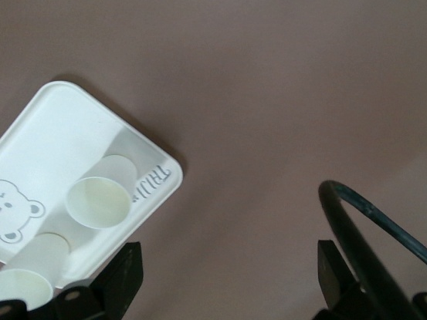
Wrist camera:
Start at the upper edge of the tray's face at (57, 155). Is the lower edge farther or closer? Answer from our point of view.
Farther
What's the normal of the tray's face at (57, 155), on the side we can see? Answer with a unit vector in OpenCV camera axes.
[0.01, 0.45, -0.89]
